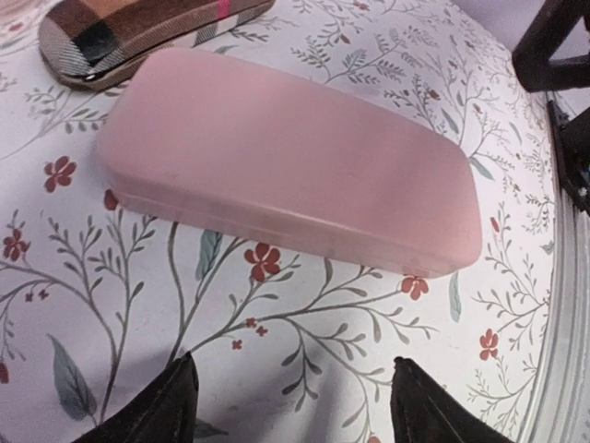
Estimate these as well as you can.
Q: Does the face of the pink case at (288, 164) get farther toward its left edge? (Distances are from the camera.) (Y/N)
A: N
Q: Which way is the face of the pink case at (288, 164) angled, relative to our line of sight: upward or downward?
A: up
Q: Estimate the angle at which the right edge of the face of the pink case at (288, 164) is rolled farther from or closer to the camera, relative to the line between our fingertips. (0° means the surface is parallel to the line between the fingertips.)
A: farther by 18°
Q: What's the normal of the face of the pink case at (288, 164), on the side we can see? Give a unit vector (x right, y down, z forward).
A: (0.30, -0.36, -0.88)
